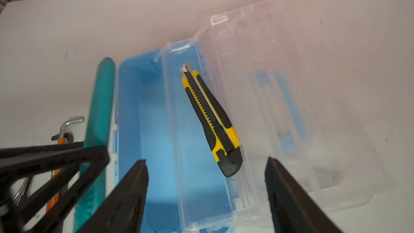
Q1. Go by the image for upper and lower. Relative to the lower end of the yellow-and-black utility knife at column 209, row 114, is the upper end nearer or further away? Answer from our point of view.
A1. further away

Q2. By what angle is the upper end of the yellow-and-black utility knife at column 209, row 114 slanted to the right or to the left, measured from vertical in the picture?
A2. left by 26°

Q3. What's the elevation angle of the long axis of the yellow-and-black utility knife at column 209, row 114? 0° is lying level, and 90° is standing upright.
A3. 3°

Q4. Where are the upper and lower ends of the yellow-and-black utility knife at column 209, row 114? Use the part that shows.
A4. column 184, row 64 and column 238, row 172

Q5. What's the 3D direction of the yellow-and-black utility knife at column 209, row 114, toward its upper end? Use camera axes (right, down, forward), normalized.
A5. x=-0.45, y=-0.84, z=0.32

